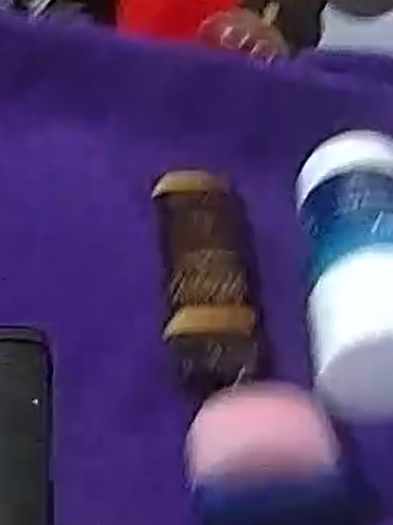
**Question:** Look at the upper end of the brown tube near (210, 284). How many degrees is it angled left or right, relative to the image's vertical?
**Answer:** 6° left

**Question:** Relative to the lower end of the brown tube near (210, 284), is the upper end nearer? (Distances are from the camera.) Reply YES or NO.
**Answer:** NO

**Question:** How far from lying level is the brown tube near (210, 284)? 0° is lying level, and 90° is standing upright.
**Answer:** 1°

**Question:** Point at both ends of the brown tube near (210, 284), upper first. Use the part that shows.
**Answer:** (196, 168) and (222, 401)

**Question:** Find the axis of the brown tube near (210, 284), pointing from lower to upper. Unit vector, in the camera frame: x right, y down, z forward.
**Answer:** (-0.07, -0.71, 0.70)

